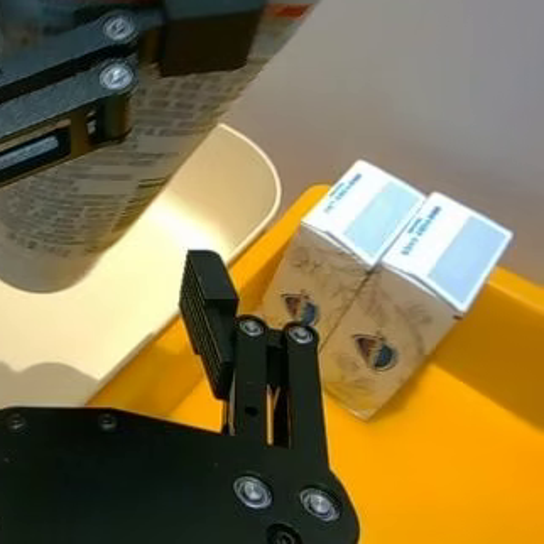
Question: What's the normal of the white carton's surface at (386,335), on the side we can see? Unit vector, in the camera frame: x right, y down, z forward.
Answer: x=-0.52, y=0.55, z=-0.66

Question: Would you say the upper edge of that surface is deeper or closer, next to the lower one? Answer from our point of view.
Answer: Closer

